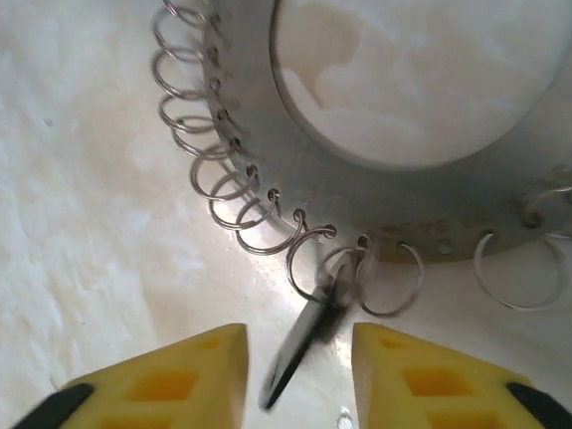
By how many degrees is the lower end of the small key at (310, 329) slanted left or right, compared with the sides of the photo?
left by 36 degrees
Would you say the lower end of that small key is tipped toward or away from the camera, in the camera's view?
away
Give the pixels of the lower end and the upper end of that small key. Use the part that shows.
(257, 404) and (358, 261)
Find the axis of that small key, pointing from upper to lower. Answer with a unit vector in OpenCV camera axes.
[-0.50, 0.81, 0.31]
